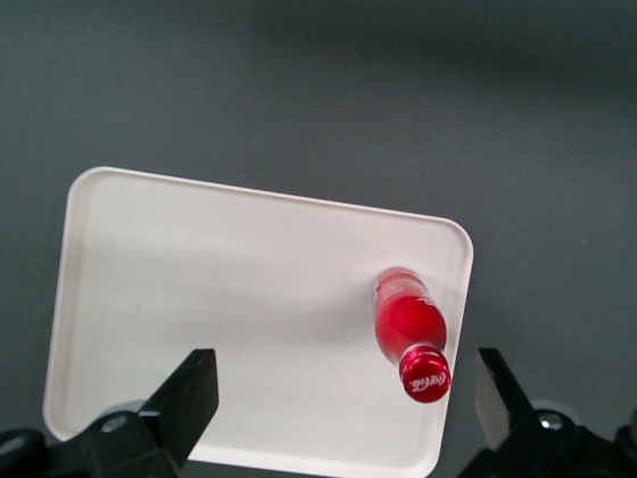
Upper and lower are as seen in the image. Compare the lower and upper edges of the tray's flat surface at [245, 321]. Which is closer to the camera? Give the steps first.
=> Normal (right, down, forward): (-0.05, 0.14, -0.99)
Result: upper
